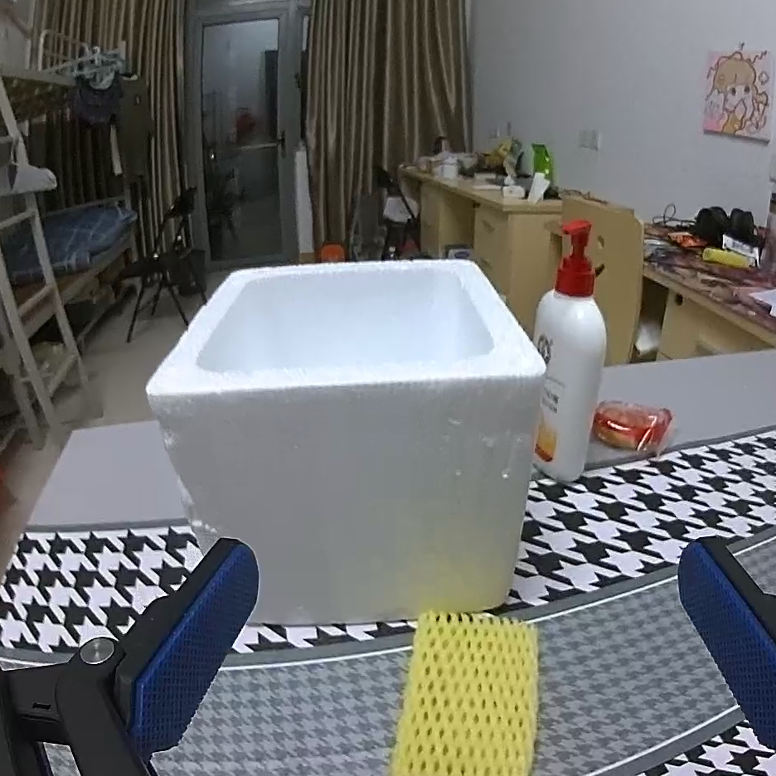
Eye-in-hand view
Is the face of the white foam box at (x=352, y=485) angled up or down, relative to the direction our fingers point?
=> Down
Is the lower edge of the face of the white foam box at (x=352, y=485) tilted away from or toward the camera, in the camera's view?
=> Away
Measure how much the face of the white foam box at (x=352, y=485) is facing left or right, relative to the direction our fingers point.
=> Right by 10 deg
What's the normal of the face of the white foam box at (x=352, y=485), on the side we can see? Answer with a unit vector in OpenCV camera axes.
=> [0.04, 0.49, -0.87]
